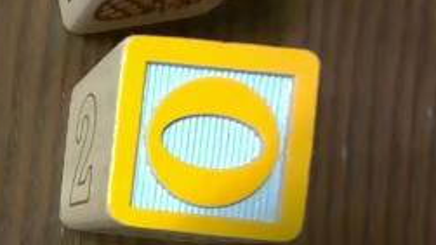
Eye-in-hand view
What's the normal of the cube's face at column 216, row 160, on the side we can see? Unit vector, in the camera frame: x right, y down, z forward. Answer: x=0.46, y=-0.17, z=-0.87
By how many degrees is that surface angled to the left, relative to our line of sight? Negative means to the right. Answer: -28
